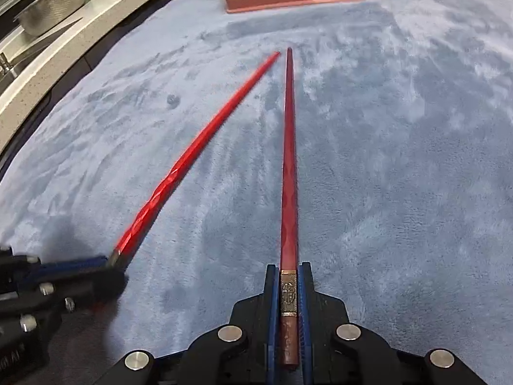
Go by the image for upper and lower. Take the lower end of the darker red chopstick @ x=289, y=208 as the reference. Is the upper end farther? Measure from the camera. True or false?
true
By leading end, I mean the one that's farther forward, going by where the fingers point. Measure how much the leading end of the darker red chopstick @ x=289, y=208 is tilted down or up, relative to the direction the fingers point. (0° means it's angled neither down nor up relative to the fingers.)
39 degrees up
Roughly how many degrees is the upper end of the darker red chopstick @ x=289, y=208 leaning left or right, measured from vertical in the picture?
0 degrees
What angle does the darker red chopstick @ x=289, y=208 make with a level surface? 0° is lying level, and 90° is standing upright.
3 degrees
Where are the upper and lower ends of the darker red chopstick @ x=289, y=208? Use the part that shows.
x=290, y=48 and x=288, y=368
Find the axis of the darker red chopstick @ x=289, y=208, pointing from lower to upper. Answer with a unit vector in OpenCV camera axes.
x=0.07, y=-0.79, z=0.61
